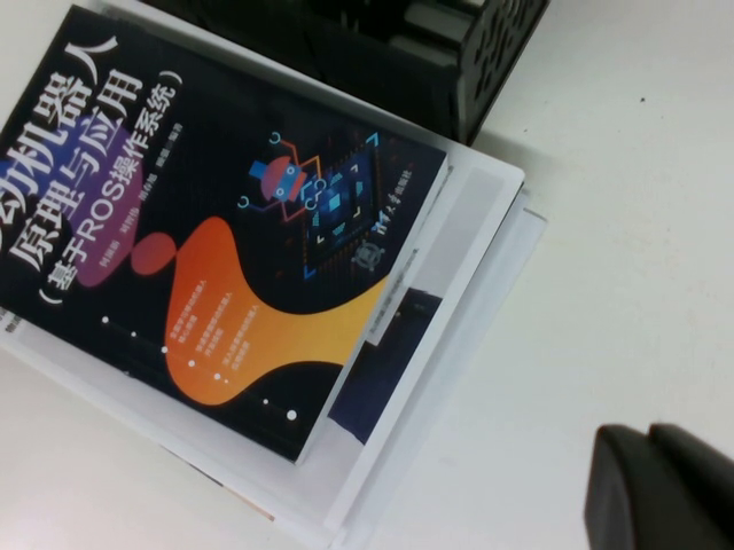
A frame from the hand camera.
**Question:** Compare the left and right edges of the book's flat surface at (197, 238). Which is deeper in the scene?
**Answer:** left

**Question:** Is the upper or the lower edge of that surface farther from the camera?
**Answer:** upper

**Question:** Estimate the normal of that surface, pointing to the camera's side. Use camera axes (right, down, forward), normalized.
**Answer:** x=-0.14, y=-0.25, z=-0.96

